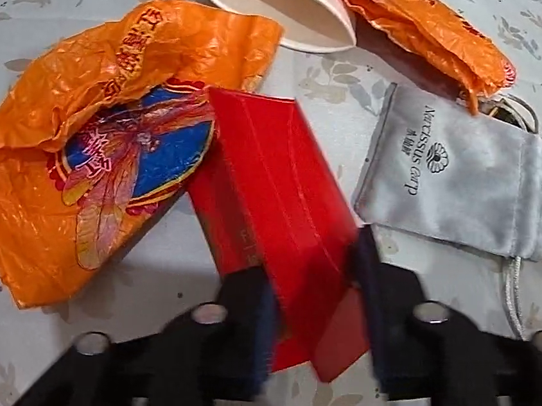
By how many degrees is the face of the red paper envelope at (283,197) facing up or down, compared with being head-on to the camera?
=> up by 23 deg
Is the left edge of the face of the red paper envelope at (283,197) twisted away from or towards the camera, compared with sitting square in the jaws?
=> towards
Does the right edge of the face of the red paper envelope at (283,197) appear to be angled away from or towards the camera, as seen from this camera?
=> away
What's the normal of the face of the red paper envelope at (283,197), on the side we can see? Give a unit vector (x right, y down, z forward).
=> (0.43, -0.33, -0.84)
